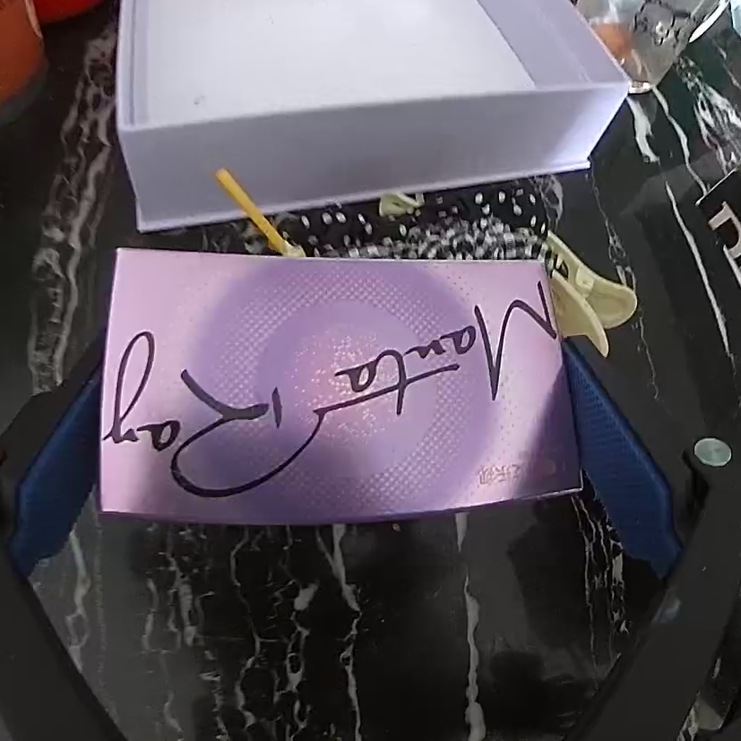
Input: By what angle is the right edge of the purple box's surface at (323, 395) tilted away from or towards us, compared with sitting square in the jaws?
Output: 9° away from us.
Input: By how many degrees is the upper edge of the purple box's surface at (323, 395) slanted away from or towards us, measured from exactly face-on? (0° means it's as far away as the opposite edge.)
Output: 8° away from us.
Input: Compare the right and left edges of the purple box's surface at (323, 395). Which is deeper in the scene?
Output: The right edge.
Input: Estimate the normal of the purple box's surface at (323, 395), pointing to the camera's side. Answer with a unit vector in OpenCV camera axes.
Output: [0.22, -0.19, -0.96]
